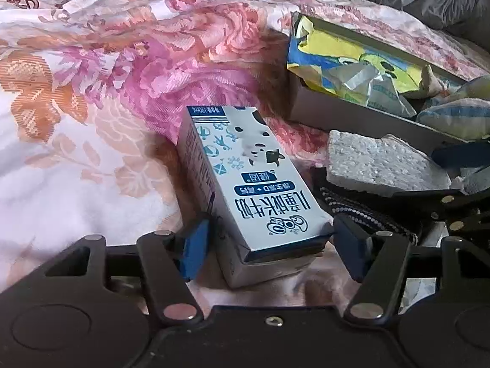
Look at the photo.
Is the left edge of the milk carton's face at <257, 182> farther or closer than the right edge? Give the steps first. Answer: Normal (right, down, forward): [0.30, -0.67, -0.67]
Result: closer
